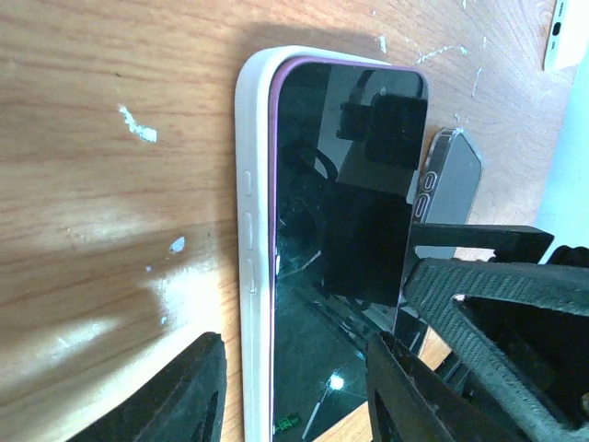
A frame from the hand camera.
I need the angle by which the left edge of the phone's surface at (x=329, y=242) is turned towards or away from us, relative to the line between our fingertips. 40 degrees towards us.
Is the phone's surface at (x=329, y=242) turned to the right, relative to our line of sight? Yes.
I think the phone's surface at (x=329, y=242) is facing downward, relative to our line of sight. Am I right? Yes.
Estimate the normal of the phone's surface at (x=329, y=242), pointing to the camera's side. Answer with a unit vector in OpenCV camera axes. [0.64, 0.28, -0.72]
